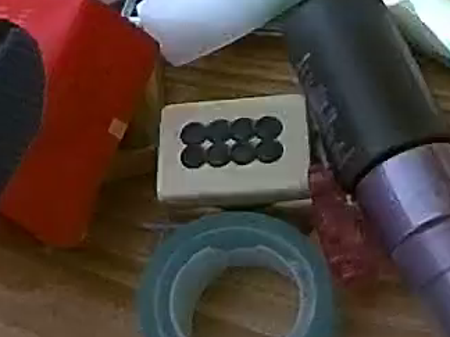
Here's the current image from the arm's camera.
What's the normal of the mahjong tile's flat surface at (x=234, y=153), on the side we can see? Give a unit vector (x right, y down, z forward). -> (-0.21, -0.45, -0.87)
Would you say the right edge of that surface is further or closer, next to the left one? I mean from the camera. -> Closer
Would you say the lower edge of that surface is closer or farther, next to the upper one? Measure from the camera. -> Closer
